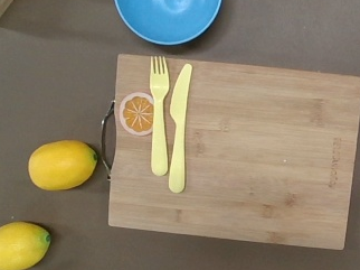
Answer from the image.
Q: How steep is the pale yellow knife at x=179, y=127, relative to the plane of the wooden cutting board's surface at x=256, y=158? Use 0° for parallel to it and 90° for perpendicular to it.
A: 0°
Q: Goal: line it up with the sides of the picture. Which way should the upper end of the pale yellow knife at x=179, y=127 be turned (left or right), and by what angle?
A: turn it 2° left
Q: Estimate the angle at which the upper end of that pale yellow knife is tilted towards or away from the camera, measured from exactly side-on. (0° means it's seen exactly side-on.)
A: 7° towards
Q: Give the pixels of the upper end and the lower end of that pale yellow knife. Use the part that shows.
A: x=181, y=63 and x=177, y=192
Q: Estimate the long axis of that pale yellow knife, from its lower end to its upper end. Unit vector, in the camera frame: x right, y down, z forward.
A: (0.03, -0.99, -0.13)
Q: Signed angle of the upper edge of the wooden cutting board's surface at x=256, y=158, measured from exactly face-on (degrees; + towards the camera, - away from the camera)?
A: 11
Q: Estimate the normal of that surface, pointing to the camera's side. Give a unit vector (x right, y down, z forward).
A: (-0.23, 0.13, -0.96)
